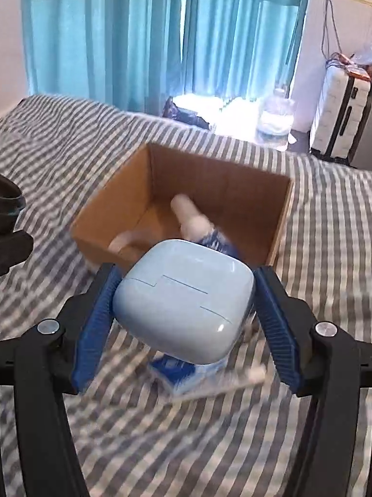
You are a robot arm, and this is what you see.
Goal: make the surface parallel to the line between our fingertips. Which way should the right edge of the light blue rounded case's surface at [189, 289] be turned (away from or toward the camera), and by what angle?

Turn it 3° toward the camera

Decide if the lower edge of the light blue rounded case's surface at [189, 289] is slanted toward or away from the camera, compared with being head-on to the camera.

Toward

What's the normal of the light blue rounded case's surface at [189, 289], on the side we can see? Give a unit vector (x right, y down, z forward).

x=0.06, y=-0.65, z=-0.76

